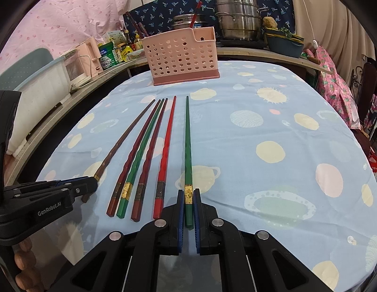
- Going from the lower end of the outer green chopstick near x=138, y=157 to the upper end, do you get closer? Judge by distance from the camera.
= no
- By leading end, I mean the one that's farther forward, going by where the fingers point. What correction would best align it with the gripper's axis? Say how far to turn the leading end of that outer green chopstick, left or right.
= turn it left by 4 degrees
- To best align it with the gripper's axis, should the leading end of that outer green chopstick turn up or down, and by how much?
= turn it down by 34 degrees
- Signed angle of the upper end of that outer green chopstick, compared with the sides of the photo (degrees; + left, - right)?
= -20
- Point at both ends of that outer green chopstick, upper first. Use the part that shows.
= x=163, y=99 and x=119, y=217
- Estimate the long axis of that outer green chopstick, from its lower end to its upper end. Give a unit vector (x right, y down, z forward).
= x=0.06, y=-0.69, z=0.72
